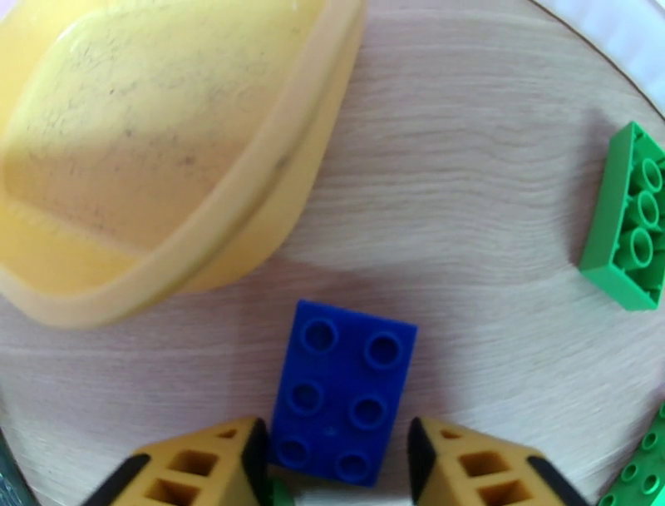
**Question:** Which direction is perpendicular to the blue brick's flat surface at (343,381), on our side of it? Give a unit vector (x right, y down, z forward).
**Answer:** [-0.12, -0.18, -0.98]

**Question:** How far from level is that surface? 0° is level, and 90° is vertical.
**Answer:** 4 deg

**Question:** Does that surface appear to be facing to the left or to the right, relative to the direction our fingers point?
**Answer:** to the left

